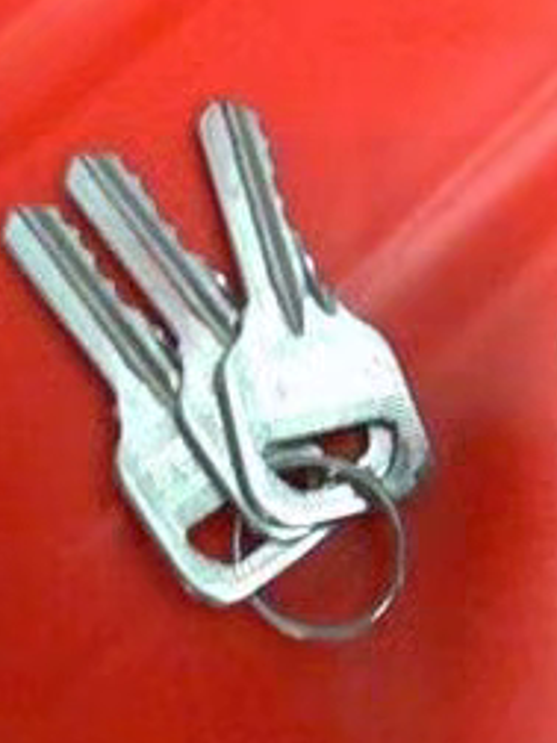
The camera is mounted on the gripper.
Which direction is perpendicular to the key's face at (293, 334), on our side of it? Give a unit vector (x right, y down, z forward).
(0.11, -0.32, -0.94)

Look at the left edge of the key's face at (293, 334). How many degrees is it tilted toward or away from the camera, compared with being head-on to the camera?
Toward by 7°.

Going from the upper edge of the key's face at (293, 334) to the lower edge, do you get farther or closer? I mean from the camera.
Closer.

